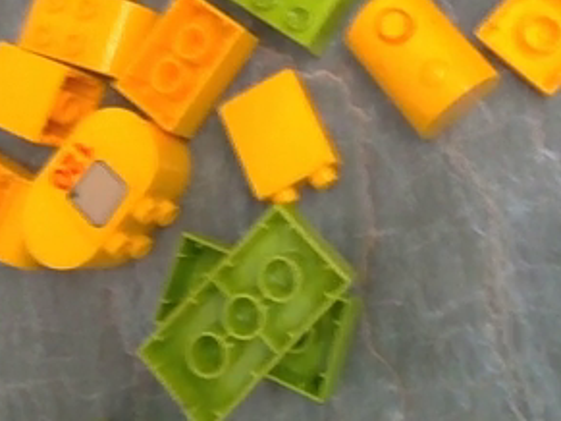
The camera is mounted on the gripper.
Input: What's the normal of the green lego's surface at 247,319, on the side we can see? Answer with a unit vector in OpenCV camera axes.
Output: x=-0.25, y=-0.10, z=-0.96
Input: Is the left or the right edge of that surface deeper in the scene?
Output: The left edge
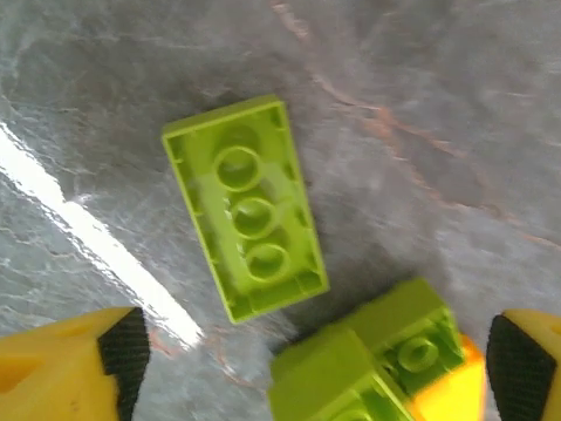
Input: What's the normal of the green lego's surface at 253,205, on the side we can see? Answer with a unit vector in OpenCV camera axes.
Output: x=0.24, y=0.51, z=-0.83
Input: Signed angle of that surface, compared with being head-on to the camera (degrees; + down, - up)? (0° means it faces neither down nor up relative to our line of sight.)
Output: 31
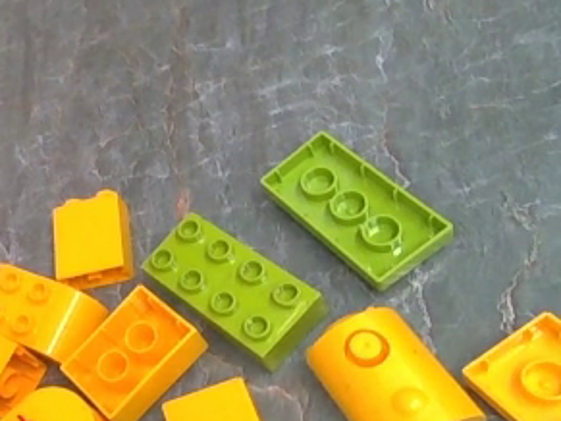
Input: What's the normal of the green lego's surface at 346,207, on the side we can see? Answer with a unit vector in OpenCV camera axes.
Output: x=-0.16, y=-0.48, z=-0.86
